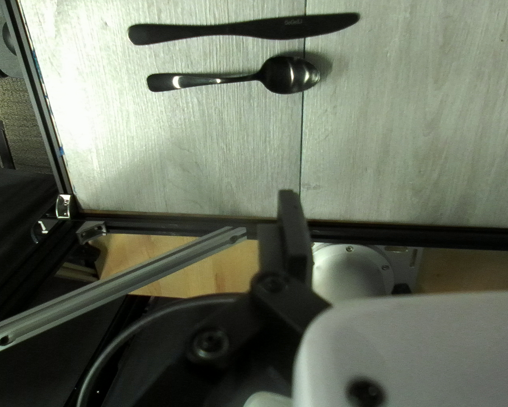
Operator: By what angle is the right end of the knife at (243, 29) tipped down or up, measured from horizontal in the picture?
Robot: Up by 3 degrees.
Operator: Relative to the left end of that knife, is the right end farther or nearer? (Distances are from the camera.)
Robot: Nearer.
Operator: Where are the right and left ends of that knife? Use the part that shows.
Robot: (358, 23) and (128, 35)
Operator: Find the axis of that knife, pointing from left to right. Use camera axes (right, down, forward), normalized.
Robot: [0.99, 0.02, -0.15]
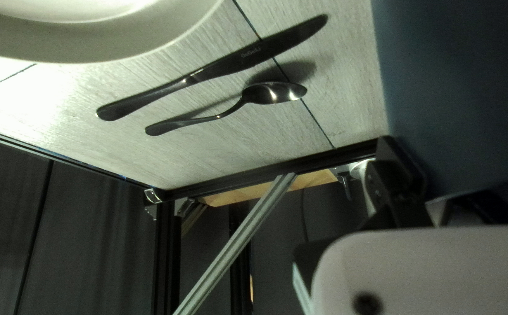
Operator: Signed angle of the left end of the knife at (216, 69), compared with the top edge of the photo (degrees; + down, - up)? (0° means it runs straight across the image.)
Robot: 22
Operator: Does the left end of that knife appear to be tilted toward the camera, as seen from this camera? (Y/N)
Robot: N
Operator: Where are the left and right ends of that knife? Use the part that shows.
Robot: (98, 117) and (329, 23)
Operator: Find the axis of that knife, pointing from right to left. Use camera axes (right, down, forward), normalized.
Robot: [-0.88, 0.24, 0.42]
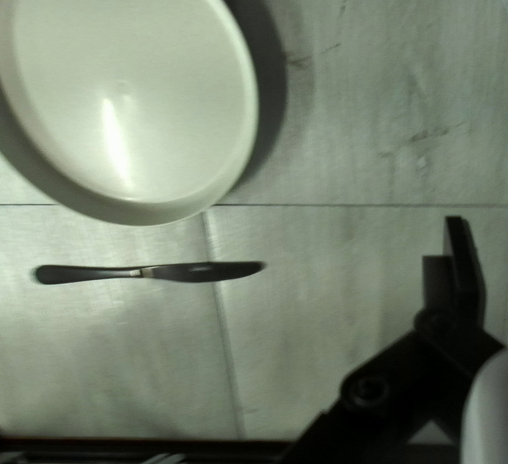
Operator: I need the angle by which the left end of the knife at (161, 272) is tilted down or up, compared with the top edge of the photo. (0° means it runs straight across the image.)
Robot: Down by 1 degree.
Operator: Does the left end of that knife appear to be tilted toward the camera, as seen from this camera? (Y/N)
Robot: N
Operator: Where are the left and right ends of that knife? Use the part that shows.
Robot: (34, 274) and (265, 270)
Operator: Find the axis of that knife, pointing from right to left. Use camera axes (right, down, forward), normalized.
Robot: [-0.94, 0.02, 0.34]
